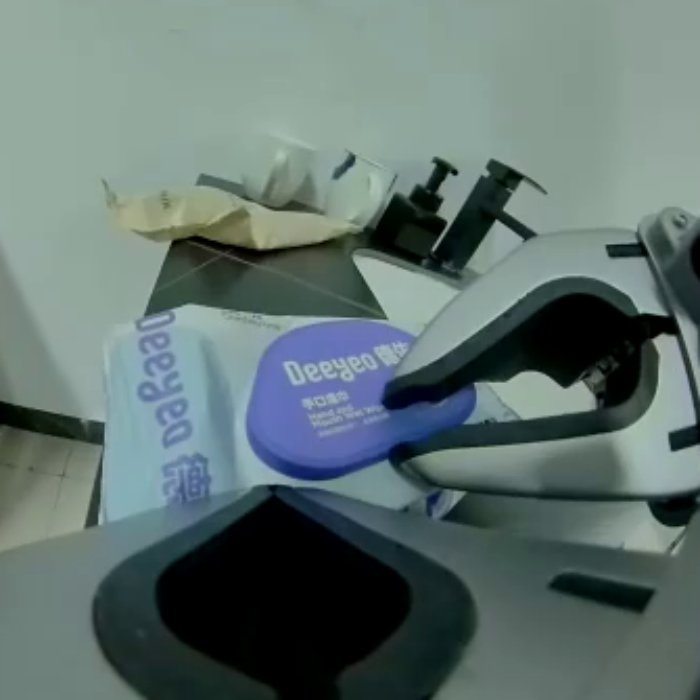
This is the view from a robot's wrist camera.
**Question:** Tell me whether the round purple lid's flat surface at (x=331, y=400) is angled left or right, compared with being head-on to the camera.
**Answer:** Right.

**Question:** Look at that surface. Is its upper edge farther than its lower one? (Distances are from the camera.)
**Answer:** Yep.

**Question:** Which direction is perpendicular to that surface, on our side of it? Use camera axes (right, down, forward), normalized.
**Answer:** [0.36, -0.68, -0.64]

